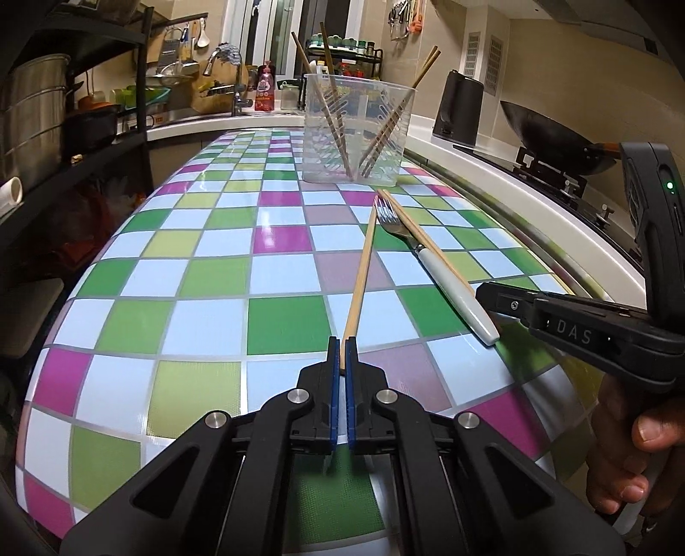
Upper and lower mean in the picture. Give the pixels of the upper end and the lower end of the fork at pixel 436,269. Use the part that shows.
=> 371,201 and 496,342
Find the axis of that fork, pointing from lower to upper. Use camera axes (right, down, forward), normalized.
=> [-0.25, -0.58, 0.77]
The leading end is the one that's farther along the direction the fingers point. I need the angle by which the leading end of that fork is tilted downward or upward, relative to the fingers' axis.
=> up by 22 degrees
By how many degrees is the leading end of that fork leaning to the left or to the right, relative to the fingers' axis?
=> left by 15 degrees
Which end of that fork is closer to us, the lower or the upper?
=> lower
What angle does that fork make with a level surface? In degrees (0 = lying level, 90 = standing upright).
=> 3 degrees
